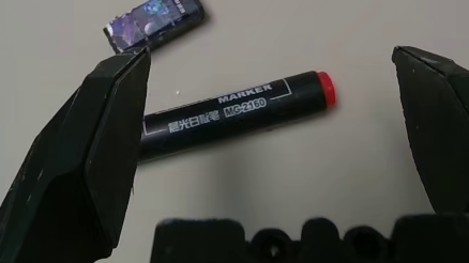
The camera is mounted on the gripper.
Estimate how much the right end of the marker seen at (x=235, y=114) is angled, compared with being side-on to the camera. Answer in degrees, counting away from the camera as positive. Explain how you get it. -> Ends: right (x=333, y=84); left (x=135, y=145)
Axis, left to right (right, down, forward): (0.96, -0.29, 0.02)
Result: 2
